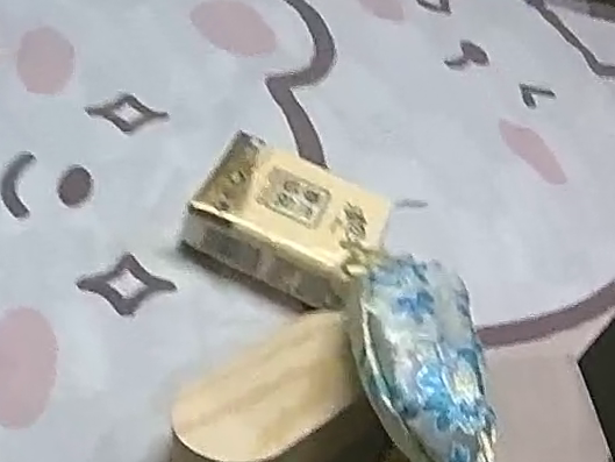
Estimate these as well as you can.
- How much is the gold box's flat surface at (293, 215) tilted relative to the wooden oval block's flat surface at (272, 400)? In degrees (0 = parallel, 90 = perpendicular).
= 18°
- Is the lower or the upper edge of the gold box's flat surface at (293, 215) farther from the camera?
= upper
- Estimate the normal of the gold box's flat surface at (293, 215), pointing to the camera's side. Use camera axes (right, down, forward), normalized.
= (0.25, -0.65, -0.72)
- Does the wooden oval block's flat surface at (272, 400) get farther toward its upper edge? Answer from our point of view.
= yes
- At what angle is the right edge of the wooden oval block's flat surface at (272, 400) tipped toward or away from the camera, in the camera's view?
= 0°
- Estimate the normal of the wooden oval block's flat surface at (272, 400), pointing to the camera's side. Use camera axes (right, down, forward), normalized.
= (0.01, -0.81, -0.58)
